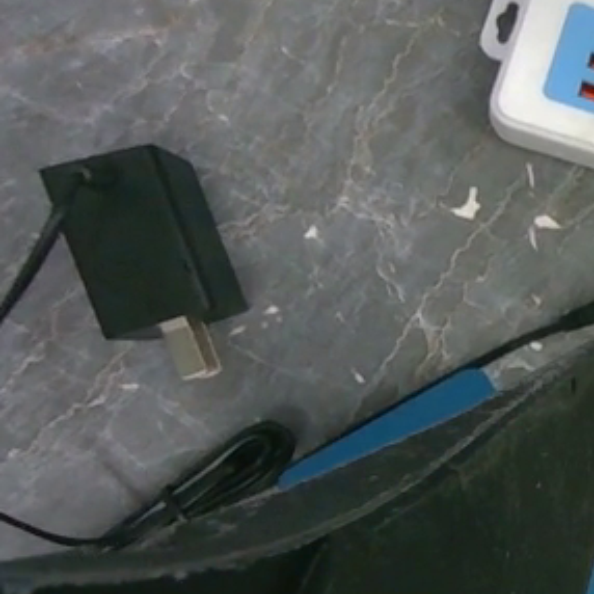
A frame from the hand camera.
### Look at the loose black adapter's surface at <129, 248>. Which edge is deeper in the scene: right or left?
the left edge

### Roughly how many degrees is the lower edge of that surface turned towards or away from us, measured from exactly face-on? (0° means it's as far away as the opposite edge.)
towards us by 4°

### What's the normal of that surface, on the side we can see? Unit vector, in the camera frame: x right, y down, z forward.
[-0.21, -0.03, -0.98]

